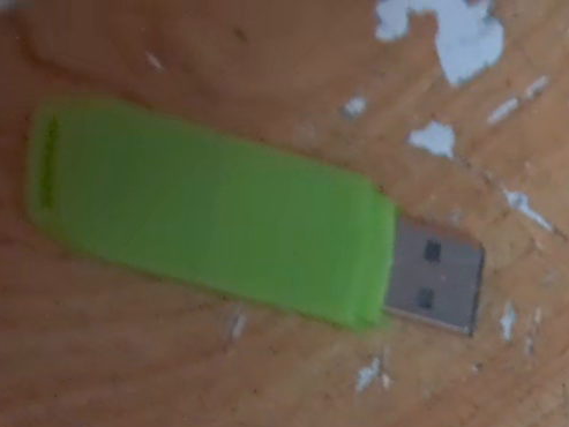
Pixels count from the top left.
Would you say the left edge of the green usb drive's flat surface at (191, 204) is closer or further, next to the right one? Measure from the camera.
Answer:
Further
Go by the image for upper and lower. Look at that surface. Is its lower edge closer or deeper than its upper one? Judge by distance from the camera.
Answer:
Closer
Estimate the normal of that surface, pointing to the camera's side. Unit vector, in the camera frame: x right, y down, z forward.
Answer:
x=-0.36, y=-0.28, z=-0.89
